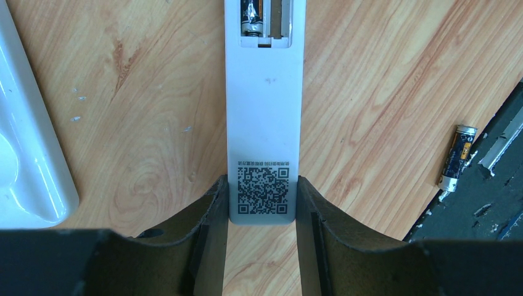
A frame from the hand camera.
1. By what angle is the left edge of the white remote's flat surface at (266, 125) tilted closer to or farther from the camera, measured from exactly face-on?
closer by 4°
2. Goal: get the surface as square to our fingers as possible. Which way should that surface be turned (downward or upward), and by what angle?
turn it down by 38°
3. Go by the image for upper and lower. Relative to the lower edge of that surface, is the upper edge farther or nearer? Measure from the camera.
nearer
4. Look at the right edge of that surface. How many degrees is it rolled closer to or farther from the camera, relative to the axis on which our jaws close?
farther by 4°
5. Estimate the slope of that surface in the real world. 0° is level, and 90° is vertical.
4°
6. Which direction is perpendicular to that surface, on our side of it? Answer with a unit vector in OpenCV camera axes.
[0.06, 0.22, -0.97]
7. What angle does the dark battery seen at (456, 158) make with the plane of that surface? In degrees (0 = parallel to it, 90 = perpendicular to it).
1°
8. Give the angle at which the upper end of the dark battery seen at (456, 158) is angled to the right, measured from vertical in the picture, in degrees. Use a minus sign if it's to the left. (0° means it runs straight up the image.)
20
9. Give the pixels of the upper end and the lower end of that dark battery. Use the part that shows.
(467, 126) and (444, 190)
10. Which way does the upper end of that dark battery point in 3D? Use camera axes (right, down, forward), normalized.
[0.18, -0.96, -0.22]
